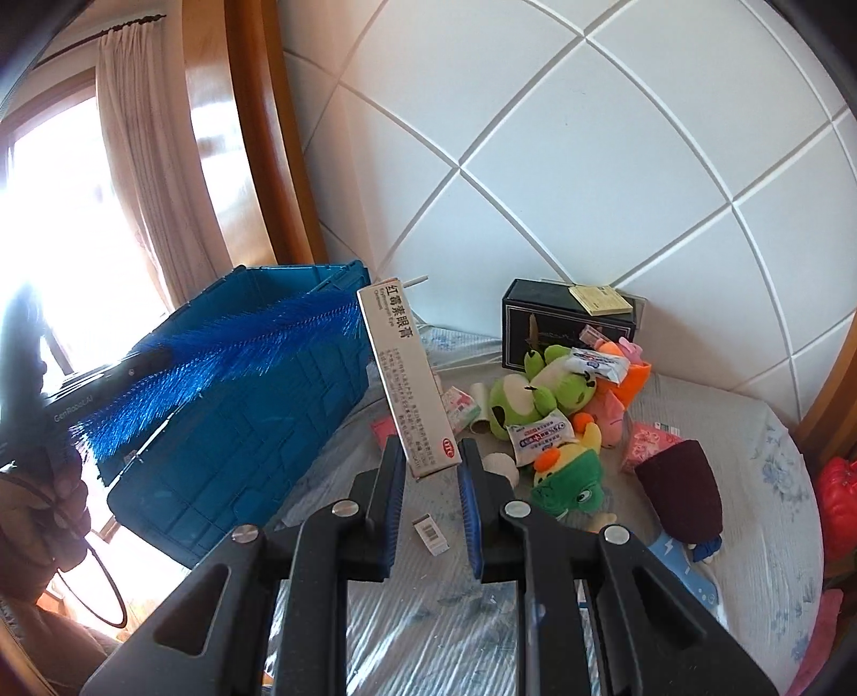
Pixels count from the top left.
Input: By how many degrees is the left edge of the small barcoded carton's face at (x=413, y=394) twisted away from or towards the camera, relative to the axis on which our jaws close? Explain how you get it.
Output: Normal (right, down, forward): (0.05, -0.35, -0.94)
Line between the fingertips: (1.00, 0.00, 0.00)
Result: Towards the camera by 2 deg
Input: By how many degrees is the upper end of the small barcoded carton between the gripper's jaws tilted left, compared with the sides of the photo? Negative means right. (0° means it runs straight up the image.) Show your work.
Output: Ends: upper (x=378, y=282); lower (x=436, y=472)
Result: 17
